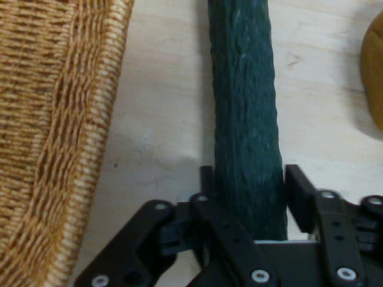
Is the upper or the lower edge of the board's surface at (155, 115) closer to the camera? Lower.
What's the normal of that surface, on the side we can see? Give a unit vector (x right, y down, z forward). [0.07, -0.15, -0.99]
